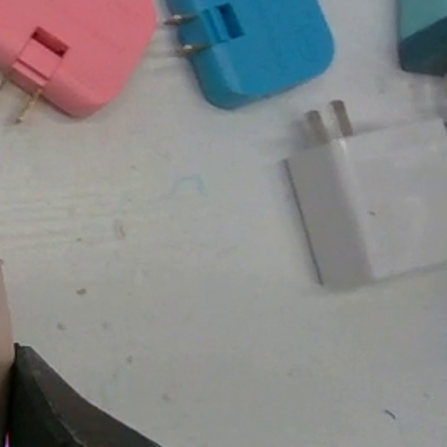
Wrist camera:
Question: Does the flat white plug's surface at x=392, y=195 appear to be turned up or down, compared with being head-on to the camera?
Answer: up

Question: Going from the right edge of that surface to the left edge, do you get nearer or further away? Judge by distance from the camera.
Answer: nearer

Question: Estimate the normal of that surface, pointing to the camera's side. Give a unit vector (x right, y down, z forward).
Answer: [0.55, -0.15, -0.82]

